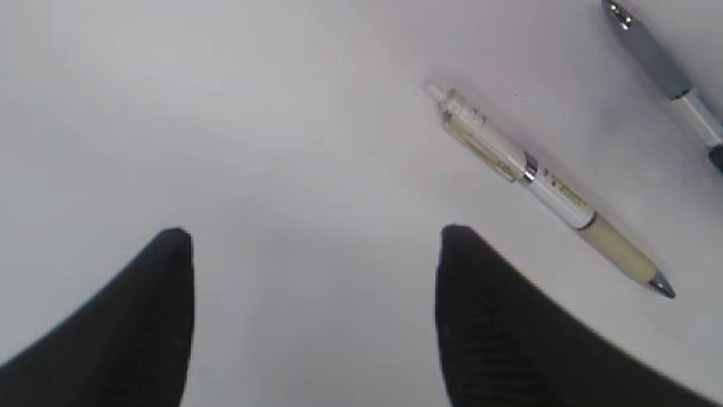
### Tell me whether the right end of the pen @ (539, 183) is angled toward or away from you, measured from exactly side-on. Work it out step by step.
Ends: right (675, 296); left (423, 87)
Axis, left to right (right, down, forward): [0.76, 0.61, 0.24]
Result: Away from me.

